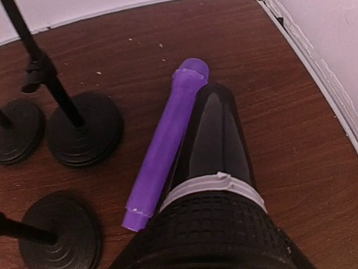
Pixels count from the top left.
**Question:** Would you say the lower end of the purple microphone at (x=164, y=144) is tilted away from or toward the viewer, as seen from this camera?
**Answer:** Toward

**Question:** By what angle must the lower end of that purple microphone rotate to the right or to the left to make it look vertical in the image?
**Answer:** Turn it right by 21 degrees

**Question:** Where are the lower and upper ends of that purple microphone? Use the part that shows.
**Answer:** (x=132, y=230) and (x=198, y=58)

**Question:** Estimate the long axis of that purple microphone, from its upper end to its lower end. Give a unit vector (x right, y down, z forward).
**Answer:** x=-0.32, y=0.88, z=-0.36

